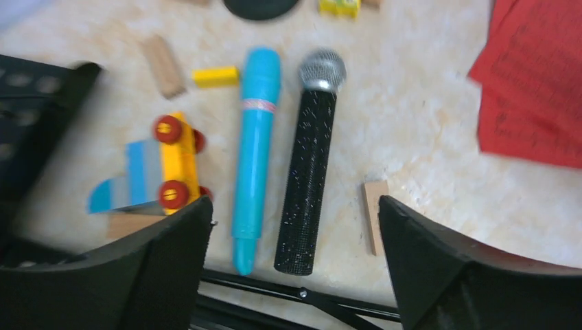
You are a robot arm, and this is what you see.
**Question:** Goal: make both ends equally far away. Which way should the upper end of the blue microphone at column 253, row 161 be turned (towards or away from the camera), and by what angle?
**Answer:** Turn it 7° towards the camera

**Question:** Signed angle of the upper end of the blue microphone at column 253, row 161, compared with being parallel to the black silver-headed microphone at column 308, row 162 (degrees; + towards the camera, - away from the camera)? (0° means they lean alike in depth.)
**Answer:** 1

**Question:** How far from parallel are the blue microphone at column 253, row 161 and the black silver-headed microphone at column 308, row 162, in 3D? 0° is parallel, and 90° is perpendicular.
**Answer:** 5°

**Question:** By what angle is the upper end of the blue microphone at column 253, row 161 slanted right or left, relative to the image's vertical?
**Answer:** 5° right

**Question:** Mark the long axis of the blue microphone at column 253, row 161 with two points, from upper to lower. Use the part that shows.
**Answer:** column 263, row 47 and column 243, row 275

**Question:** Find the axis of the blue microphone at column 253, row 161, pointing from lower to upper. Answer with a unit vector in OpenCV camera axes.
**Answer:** (0.07, -0.99, 0.10)

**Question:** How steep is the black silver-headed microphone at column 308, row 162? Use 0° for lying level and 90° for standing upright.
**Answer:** 3°

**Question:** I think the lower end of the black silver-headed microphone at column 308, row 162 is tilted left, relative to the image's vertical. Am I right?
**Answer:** Yes

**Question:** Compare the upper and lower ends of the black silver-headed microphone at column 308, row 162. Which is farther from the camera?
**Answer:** Upper

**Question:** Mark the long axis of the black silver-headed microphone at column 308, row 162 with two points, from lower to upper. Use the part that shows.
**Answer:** column 292, row 274 and column 324, row 49

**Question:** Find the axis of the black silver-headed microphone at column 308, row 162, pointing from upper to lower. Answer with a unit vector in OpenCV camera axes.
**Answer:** (-0.15, 0.98, -0.13)

